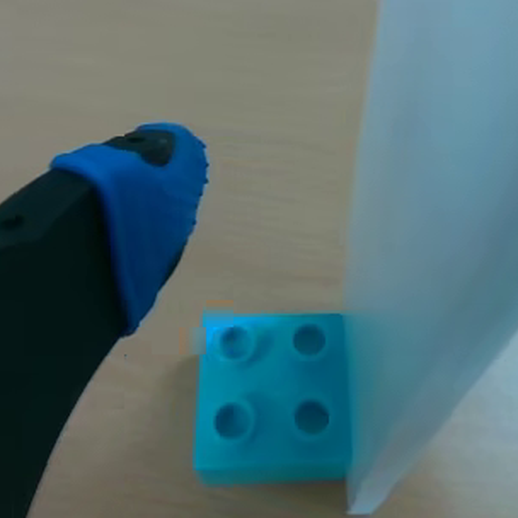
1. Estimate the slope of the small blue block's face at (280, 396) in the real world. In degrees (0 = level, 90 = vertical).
6 degrees
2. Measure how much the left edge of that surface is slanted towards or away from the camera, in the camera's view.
4 degrees away
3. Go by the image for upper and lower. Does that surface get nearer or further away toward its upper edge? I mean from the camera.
further away
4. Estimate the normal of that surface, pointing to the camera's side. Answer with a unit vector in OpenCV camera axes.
(-0.10, -0.37, -0.93)
